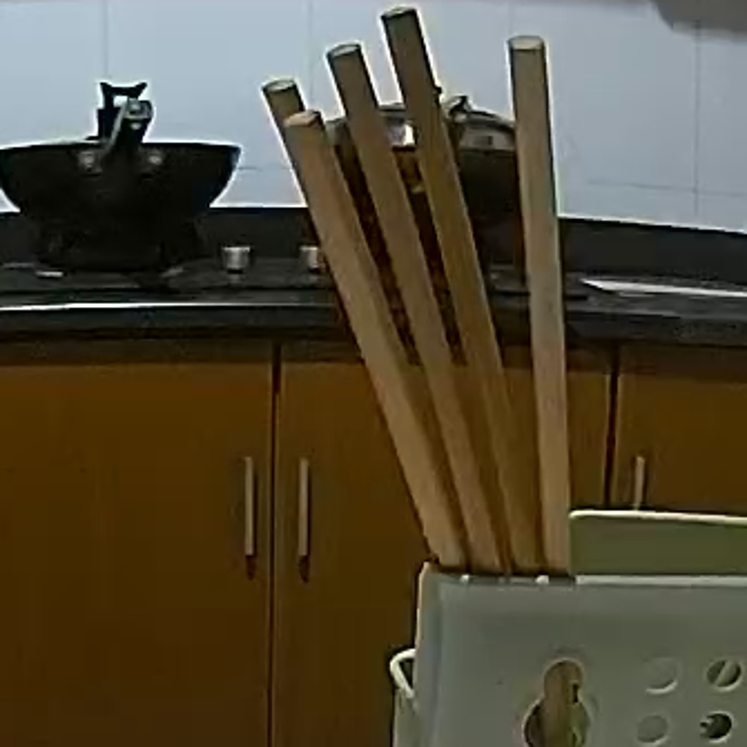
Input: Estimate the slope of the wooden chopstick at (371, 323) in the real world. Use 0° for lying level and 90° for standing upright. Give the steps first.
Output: Ends: upper (283, 78); lower (452, 571)
Axis, lower to upper (right, down, forward): [-0.28, -0.84, -0.46]
Up: [0.04, -0.99, -0.12]
Result: 61 degrees
